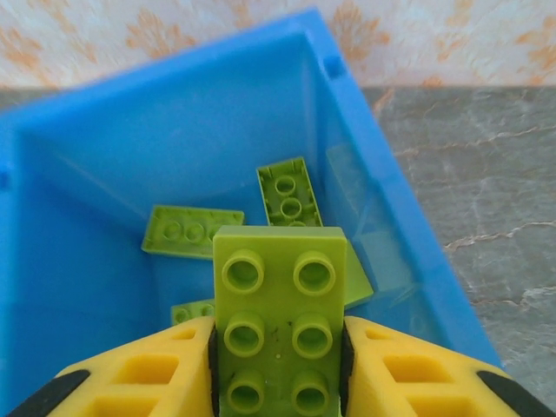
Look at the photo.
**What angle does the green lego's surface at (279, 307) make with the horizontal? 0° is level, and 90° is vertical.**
30°

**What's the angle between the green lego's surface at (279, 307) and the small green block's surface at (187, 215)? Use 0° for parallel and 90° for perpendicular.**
27°

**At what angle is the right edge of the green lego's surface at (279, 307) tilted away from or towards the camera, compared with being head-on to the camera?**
1° towards the camera

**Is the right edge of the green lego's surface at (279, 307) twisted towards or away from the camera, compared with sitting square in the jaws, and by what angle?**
1° towards the camera

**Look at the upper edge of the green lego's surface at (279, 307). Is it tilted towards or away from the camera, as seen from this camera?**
towards the camera

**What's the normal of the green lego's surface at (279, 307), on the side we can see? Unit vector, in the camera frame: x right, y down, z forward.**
(-0.02, 0.12, -0.99)

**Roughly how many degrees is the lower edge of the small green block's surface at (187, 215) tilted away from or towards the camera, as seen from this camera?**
19° towards the camera

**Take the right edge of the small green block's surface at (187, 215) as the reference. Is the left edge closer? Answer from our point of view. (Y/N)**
N

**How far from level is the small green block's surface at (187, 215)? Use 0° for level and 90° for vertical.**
4°

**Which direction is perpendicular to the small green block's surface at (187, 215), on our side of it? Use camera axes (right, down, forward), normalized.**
(-0.14, -0.33, -0.94)

